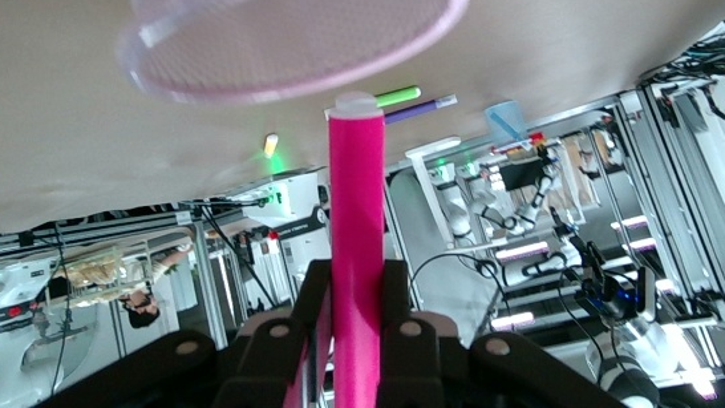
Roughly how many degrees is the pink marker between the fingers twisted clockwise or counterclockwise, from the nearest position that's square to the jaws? 2° clockwise.
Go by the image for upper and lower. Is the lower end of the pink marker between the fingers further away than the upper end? Yes.
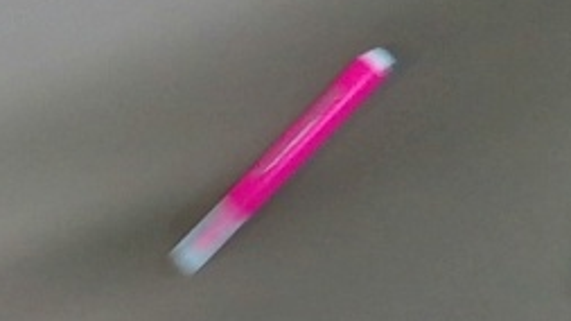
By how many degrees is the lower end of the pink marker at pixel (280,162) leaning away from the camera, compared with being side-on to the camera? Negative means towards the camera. 4
